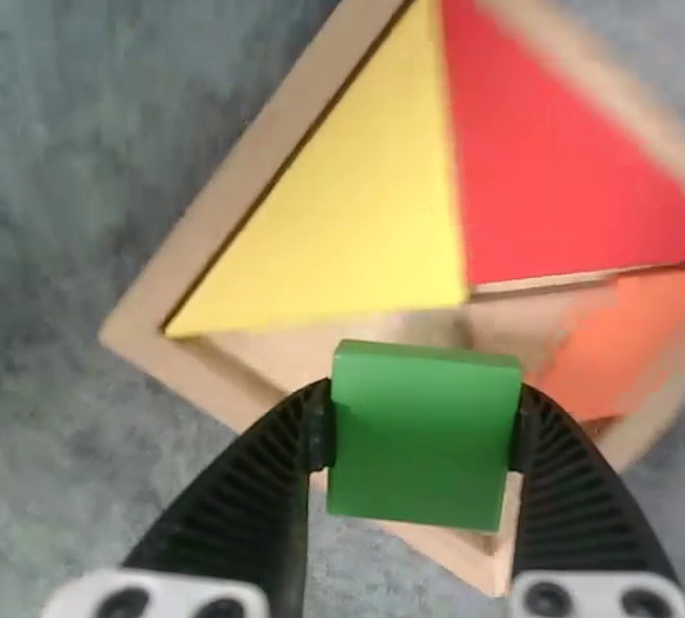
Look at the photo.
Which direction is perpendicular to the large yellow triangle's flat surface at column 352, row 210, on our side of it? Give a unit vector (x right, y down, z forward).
[-0.05, 0.20, -0.98]
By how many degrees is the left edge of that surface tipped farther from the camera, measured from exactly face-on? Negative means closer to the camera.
2
